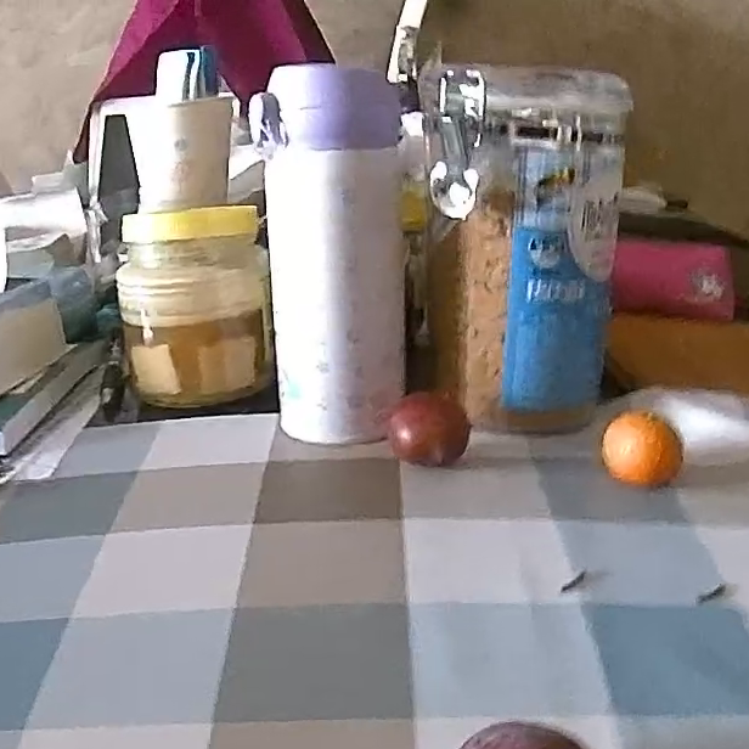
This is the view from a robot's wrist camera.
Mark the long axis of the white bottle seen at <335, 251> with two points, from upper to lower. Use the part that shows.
<323, 63> and <347, 443>
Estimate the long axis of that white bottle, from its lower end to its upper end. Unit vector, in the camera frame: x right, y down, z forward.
[-0.04, -0.95, -0.30]
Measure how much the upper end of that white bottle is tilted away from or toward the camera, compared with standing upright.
Away from the camera by 2°
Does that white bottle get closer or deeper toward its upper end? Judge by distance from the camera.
Closer
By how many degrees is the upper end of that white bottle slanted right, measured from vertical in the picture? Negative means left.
-4
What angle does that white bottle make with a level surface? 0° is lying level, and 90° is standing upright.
87°
